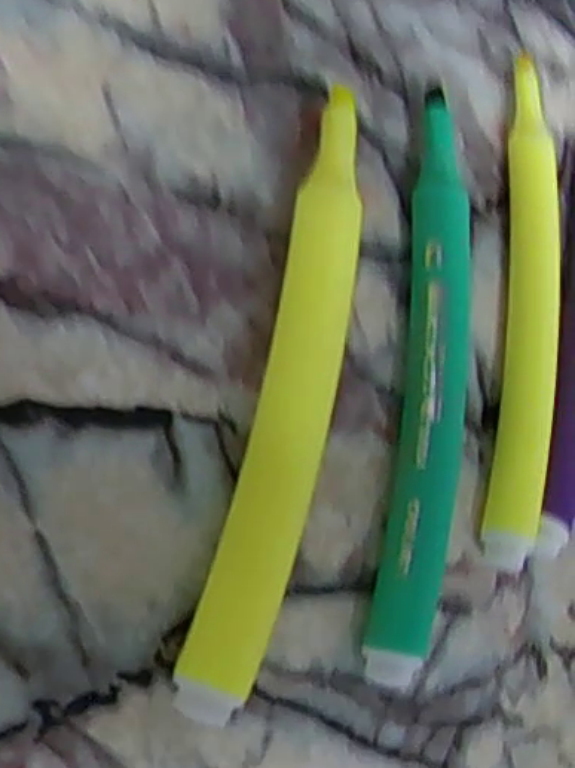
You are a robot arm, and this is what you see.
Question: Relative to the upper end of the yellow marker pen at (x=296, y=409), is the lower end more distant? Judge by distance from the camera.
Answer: no

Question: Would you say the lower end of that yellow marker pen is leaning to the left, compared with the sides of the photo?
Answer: yes

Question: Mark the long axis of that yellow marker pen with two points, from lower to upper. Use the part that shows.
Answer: (x=195, y=721) and (x=340, y=87)

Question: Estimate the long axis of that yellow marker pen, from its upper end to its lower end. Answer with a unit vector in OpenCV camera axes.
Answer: x=-0.25, y=0.93, z=-0.27

